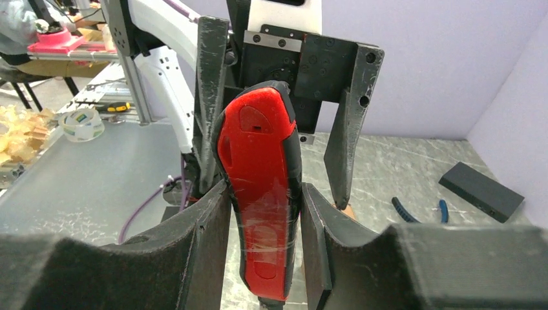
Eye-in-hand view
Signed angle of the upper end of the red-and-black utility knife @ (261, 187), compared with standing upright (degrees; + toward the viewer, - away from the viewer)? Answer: -12
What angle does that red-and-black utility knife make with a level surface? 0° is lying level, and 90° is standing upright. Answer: 77 degrees
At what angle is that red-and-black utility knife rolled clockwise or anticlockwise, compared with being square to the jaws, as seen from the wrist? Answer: 3 degrees anticlockwise
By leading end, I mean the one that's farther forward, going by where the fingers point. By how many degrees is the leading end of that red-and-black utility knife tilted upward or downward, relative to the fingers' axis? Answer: 70 degrees up
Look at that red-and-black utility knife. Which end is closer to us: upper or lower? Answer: upper
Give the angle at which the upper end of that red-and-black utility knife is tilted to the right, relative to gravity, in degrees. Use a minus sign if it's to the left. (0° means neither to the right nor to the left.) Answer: -6
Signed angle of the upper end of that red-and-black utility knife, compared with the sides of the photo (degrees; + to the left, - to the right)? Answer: 6
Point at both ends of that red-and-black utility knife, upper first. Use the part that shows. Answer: (250, 82) and (274, 301)
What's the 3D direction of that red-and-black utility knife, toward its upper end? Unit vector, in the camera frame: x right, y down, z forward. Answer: [-0.06, -0.86, -0.50]
